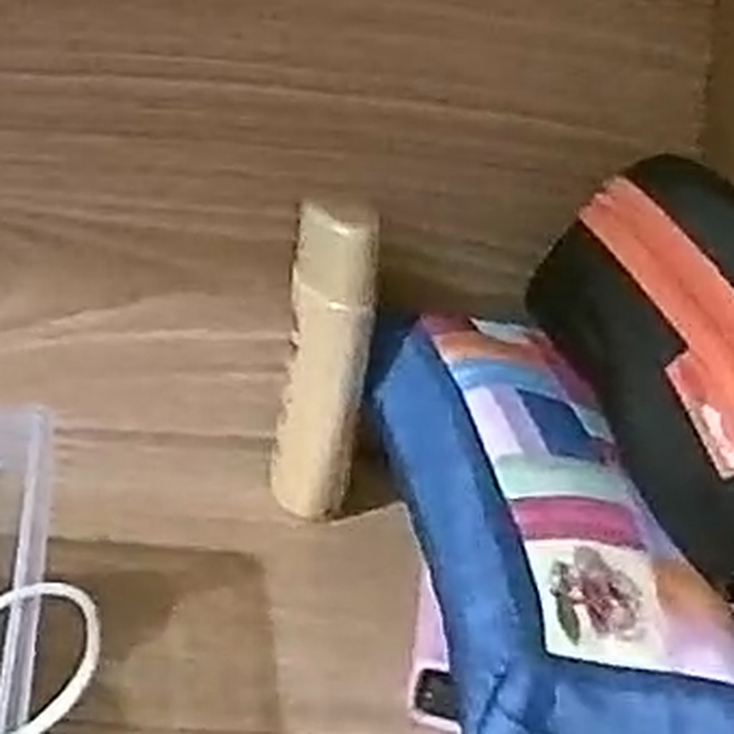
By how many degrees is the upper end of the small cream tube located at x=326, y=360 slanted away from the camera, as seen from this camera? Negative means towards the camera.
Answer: -24
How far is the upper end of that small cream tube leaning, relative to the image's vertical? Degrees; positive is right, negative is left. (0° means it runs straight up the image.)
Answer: 7
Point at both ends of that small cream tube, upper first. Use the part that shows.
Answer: x=343, y=200 and x=302, y=518
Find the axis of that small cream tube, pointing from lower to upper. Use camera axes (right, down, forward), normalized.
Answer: (0.16, -0.90, -0.41)
